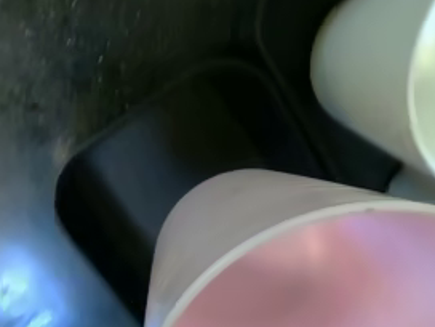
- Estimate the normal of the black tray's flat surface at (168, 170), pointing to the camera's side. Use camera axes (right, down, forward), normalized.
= (0.33, 0.14, -0.93)
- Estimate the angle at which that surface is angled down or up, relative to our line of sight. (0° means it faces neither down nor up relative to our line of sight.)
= 9 degrees down
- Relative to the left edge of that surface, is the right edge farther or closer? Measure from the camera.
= Farther
